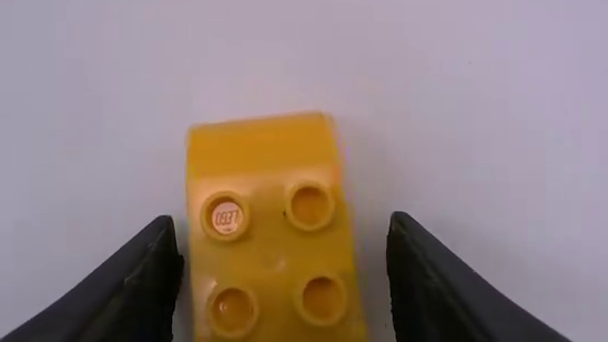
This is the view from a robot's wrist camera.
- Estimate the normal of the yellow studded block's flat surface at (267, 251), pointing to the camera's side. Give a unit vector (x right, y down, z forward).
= [0.06, -0.11, -0.99]
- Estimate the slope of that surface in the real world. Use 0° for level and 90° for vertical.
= 3°
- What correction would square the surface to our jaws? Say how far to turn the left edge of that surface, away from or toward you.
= turn it away from me by 1°
